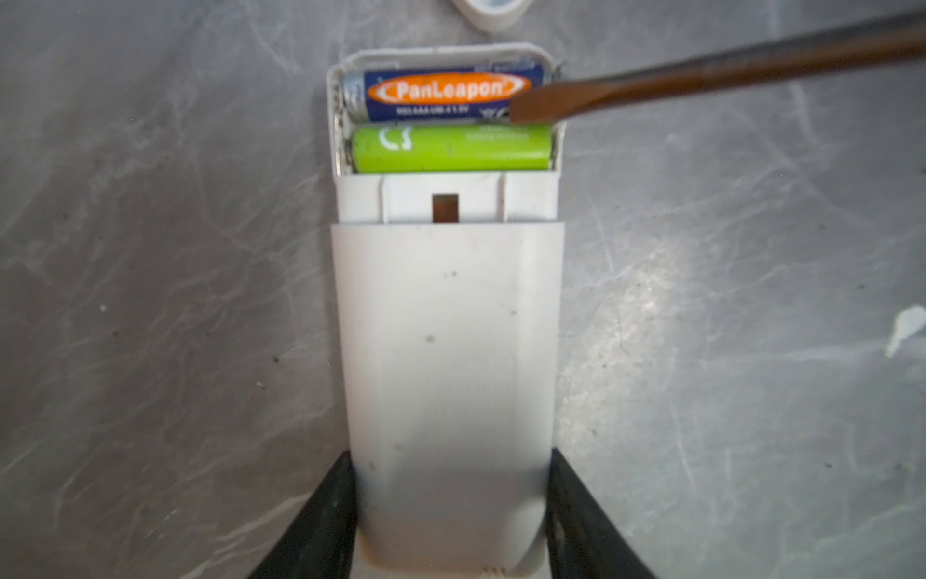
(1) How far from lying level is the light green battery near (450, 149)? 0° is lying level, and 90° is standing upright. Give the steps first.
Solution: Ends: left (349, 152); right (552, 146)
Axis, right to left (right, down, forward): (-1.00, 0.00, 0.02)
Up: (-0.03, 0.21, -0.98)
Result: 1 degree
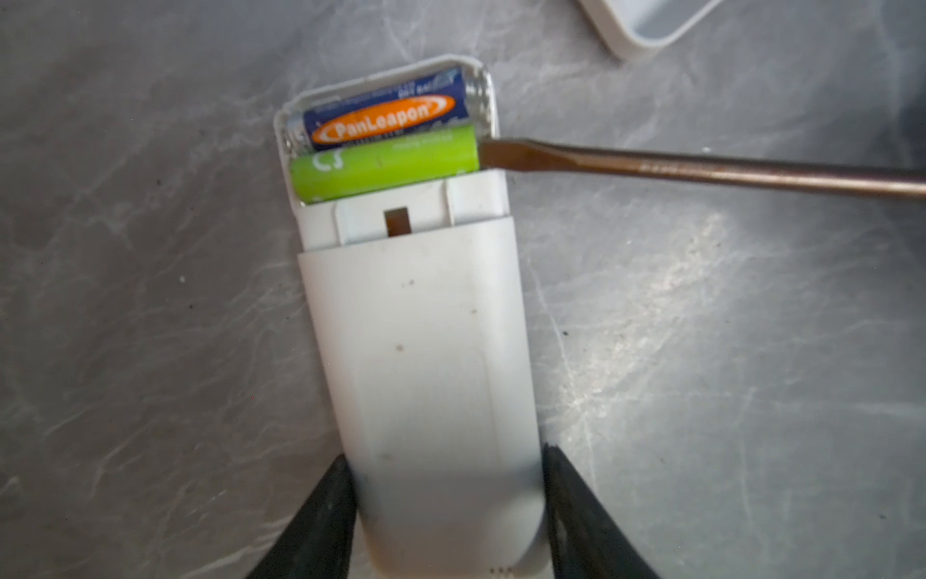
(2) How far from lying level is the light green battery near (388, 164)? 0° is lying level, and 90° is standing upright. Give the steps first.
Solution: Ends: left (292, 184); right (477, 145)
Axis, right to left (right, down, forward): (-0.99, 0.15, 0.08)
Up: (-0.03, 0.20, -0.98)
Result: 1 degree
